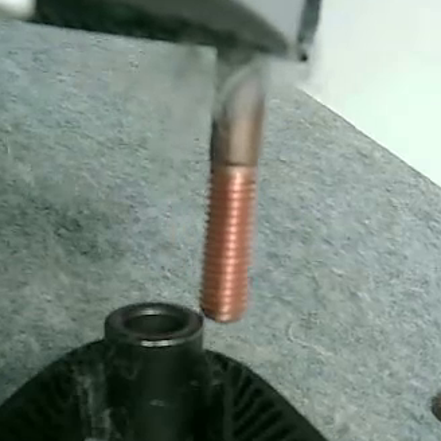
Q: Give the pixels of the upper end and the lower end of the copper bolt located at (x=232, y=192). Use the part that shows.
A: (x=243, y=55) and (x=222, y=322)
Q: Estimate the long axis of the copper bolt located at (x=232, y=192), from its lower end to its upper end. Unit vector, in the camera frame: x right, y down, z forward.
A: (0.07, -0.99, -0.14)
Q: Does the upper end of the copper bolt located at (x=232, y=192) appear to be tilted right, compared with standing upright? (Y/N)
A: N
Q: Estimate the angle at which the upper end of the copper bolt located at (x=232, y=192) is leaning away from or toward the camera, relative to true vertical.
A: 24° away from the camera.
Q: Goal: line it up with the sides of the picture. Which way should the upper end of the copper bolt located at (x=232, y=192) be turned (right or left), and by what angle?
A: Turn it 4° left.
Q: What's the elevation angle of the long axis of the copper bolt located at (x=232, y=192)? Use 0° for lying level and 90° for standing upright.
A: 59°.
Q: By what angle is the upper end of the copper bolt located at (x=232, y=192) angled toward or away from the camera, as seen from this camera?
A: 5° toward the camera.
